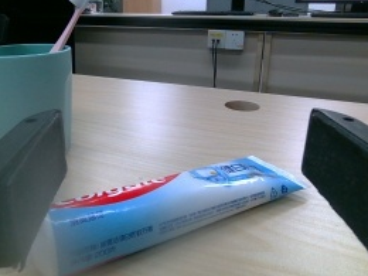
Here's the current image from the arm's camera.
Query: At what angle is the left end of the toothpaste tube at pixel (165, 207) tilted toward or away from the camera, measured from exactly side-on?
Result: 36 degrees toward.
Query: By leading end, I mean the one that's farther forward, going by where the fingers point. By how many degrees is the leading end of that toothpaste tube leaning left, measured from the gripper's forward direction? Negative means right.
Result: -57
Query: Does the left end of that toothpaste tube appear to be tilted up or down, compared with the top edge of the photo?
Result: Down.
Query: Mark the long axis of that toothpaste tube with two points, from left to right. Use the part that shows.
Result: (29, 253) and (293, 164)
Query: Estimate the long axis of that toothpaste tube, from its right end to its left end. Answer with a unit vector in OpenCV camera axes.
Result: x=-0.79, y=0.16, z=-0.60
